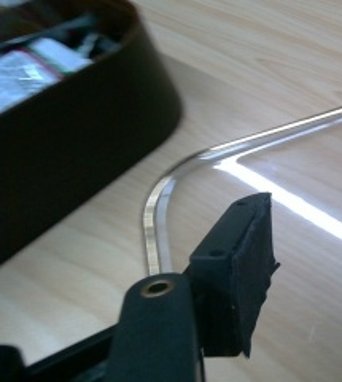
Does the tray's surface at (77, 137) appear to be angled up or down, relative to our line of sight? Down.
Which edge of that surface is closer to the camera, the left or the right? Left.
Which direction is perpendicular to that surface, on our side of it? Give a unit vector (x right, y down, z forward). [0.58, 0.47, -0.66]
